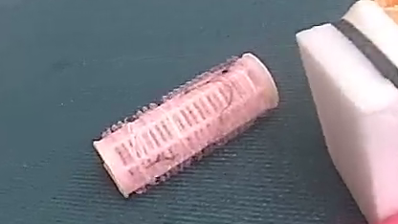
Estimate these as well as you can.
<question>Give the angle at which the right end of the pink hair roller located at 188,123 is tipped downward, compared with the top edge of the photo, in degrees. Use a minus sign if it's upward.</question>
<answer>-30</answer>
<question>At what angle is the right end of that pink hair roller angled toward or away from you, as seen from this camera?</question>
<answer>10° away</answer>
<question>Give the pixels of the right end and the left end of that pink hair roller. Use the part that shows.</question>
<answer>271,75 and 105,172</answer>
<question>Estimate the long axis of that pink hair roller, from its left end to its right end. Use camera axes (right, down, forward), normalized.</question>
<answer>x=0.85, y=-0.50, z=0.20</answer>
